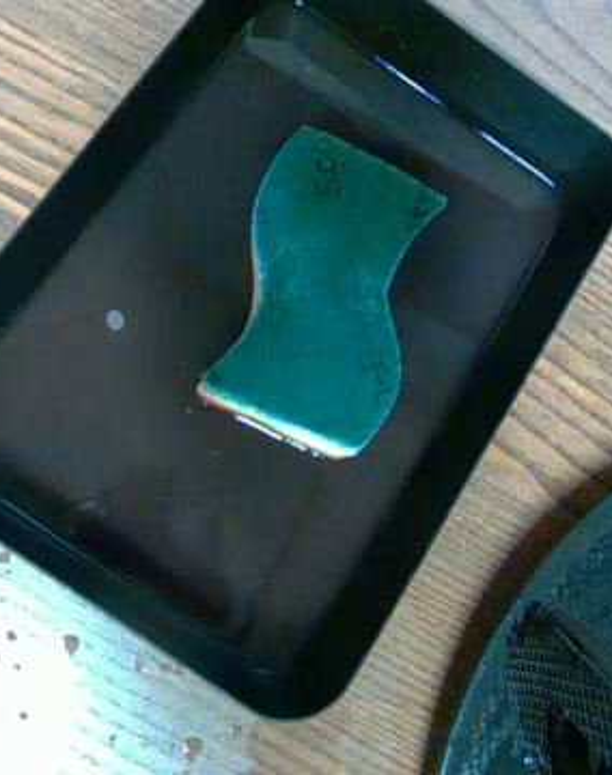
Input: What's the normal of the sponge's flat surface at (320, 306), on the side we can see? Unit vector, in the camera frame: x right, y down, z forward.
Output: [0.20, -0.12, -0.97]
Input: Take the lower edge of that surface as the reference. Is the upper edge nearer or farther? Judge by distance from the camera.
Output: farther
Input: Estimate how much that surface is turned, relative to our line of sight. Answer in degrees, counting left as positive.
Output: -13
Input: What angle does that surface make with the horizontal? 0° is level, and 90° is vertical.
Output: 2 degrees
